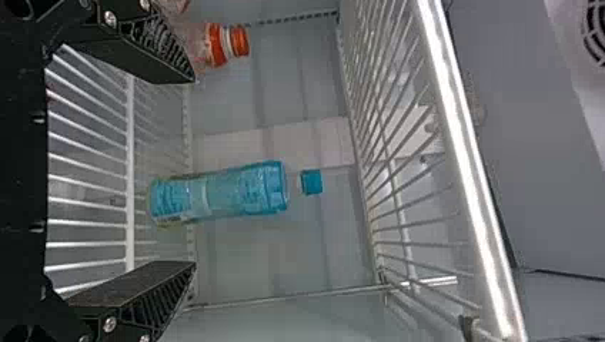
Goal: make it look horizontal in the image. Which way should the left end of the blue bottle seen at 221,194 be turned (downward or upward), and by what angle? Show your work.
Ends: left 148,205; right 286,184
Result: turn it up by 8 degrees

